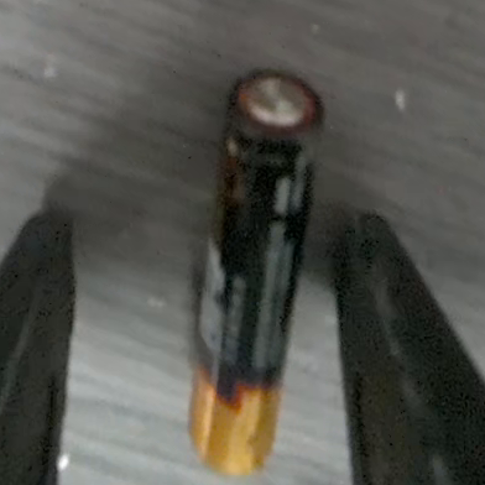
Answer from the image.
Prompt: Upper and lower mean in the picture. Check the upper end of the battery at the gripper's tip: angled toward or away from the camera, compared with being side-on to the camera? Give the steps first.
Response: Ends: upper x=280, y=71; lower x=223, y=473
Axis, lower to upper (right, down, forward): (0.13, -0.74, -0.66)
Result: toward the camera

